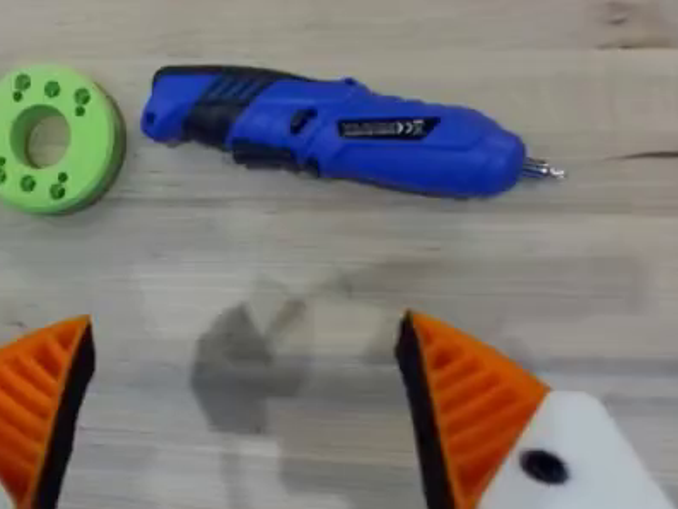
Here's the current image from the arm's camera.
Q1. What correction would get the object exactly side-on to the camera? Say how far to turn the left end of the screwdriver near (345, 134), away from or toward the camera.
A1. turn it toward the camera by 3°

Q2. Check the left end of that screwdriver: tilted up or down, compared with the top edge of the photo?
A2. up

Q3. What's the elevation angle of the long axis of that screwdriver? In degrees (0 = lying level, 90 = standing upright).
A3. 1°

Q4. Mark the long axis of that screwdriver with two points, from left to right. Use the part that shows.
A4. (144, 95) and (564, 176)

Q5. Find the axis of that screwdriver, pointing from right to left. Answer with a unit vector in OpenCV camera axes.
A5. (-0.97, -0.23, 0.02)

